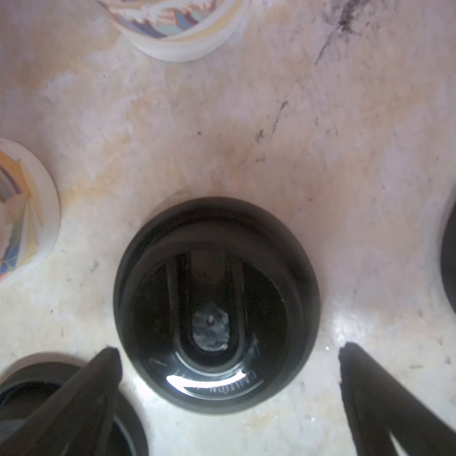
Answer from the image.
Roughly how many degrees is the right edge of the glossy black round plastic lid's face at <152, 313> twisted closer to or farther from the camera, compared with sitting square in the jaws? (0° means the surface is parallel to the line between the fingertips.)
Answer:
5 deg closer.
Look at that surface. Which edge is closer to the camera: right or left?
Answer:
Right.
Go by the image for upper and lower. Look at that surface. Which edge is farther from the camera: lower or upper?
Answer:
Lower.
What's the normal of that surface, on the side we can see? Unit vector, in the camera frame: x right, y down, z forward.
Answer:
x=-0.09, y=0.13, z=-0.99
